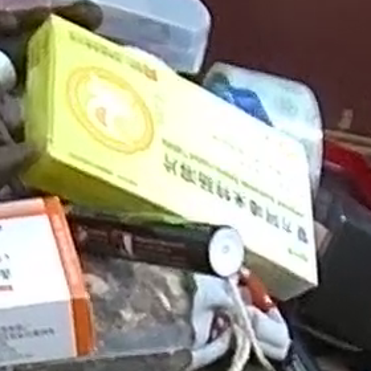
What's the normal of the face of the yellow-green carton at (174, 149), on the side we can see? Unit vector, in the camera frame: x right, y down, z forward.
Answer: (0.62, -0.45, -0.64)
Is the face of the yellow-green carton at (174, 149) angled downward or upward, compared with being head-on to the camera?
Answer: Upward
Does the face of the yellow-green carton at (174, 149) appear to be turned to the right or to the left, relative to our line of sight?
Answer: To the right
